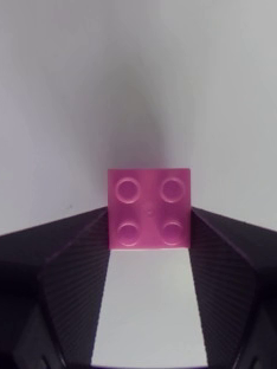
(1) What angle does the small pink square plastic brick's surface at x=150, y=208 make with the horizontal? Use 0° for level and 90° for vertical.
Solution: 4 deg
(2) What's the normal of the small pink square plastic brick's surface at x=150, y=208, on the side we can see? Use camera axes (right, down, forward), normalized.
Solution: [-0.04, 0.05, -1.00]
